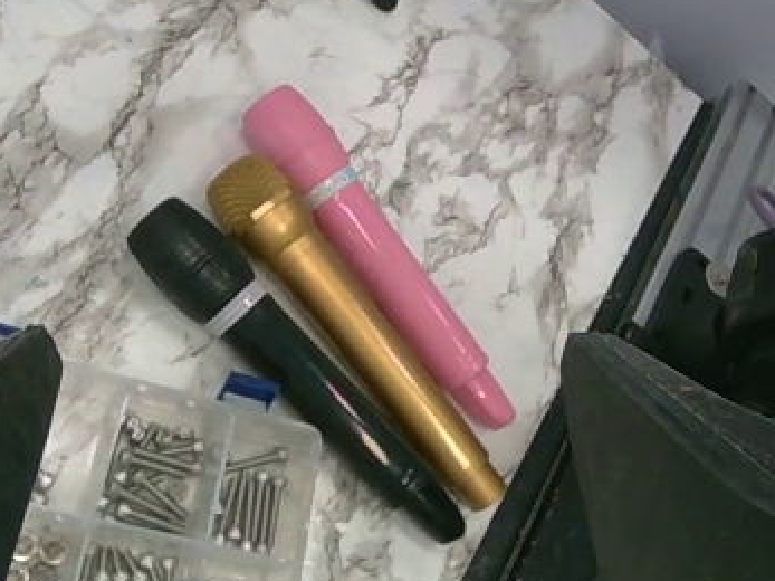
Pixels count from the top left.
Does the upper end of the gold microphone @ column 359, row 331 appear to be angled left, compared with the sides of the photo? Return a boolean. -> true
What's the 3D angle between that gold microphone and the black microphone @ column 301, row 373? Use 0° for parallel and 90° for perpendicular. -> 6°
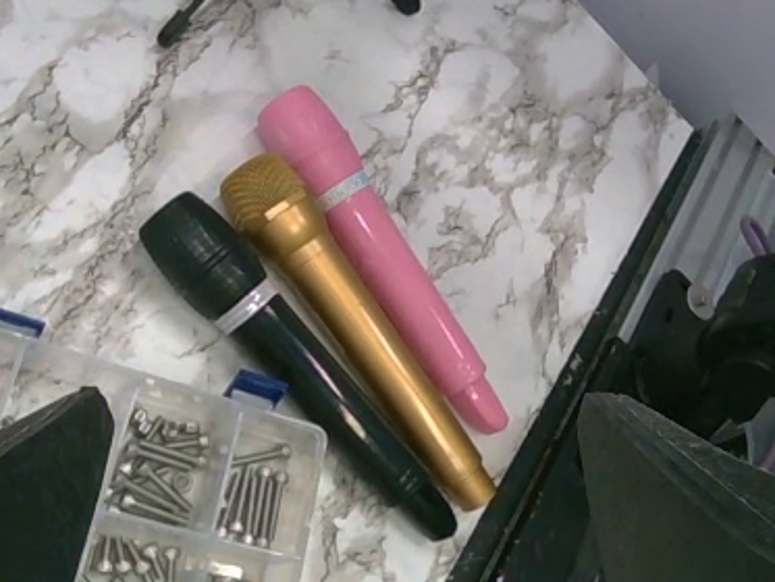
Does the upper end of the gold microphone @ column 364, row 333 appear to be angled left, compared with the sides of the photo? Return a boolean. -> true
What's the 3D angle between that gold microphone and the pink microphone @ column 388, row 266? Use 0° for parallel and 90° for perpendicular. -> 3°
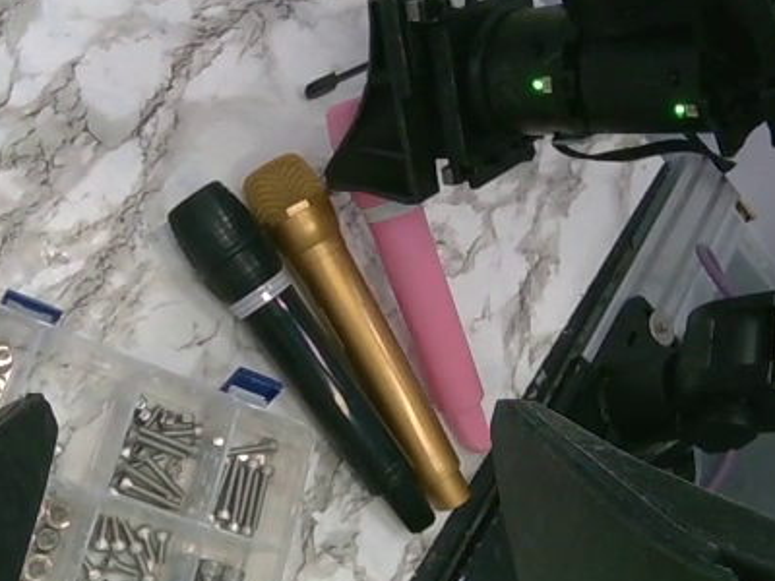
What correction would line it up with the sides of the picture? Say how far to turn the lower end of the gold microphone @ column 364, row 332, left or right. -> turn it 29° left
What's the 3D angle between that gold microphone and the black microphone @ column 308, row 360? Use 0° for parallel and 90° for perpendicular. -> 7°
